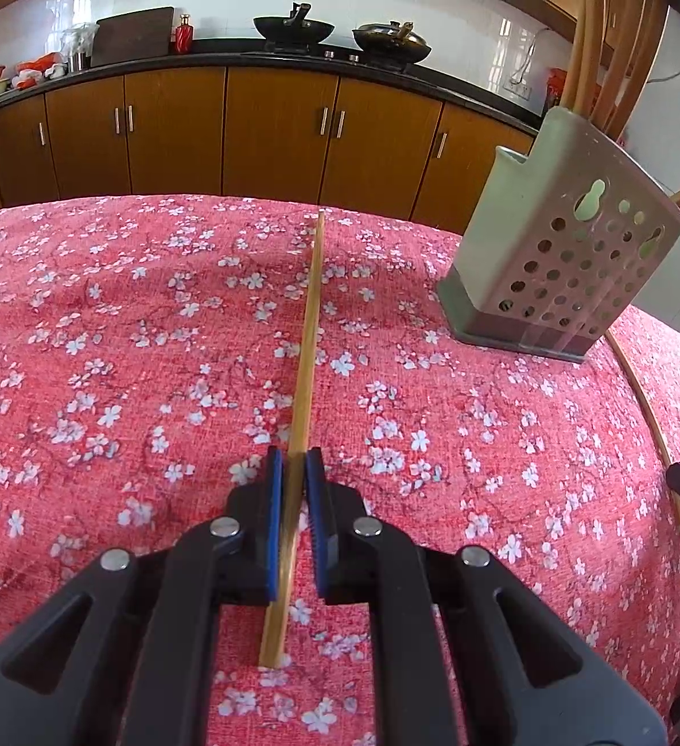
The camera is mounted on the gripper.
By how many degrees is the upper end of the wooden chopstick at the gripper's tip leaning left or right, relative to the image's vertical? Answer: 6° right
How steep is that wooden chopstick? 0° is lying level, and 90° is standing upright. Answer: 1°
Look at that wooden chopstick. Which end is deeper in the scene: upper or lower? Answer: upper
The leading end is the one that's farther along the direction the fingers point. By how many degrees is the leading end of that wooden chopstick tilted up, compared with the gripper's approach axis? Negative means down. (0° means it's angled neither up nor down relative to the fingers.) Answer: 37
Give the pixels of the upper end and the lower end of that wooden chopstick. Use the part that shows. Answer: column 320, row 212 and column 272, row 668
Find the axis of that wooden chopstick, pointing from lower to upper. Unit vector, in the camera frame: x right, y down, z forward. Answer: x=0.02, y=-0.79, z=0.62
